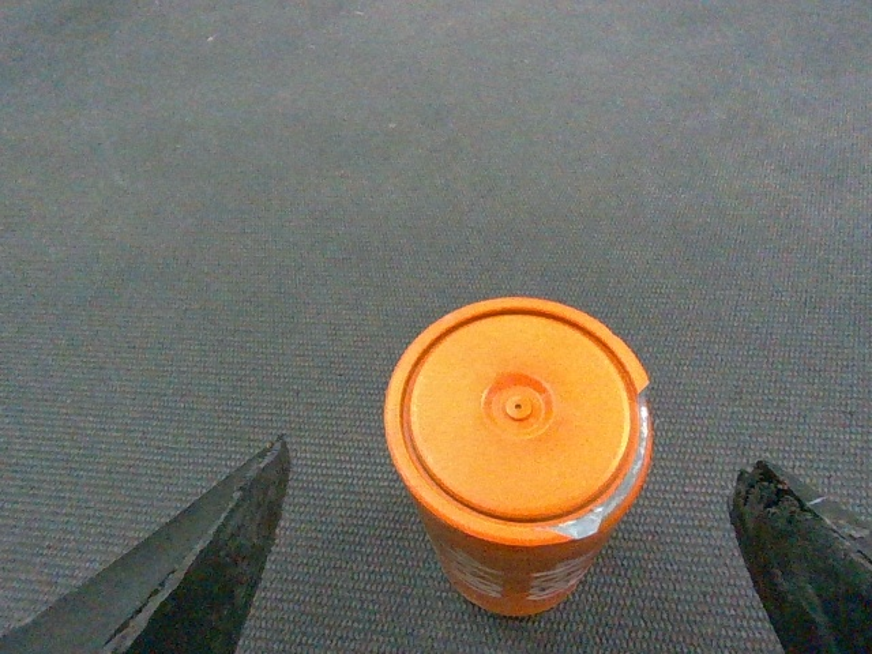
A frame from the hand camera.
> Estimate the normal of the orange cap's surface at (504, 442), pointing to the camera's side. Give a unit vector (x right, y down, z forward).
[-0.06, -0.57, -0.82]
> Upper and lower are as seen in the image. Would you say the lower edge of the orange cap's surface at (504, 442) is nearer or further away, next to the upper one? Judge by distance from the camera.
nearer
